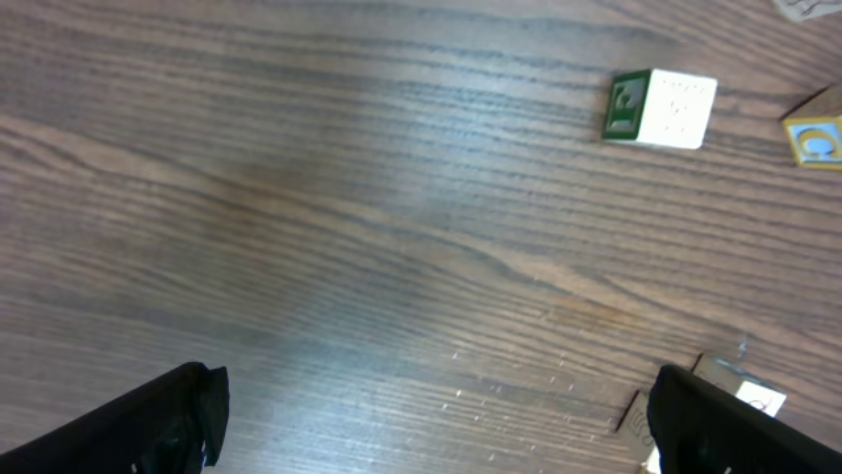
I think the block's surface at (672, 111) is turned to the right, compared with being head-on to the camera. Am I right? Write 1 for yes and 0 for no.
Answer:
1
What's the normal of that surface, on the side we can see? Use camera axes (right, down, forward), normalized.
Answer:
x=0.11, y=0.25, z=-0.96
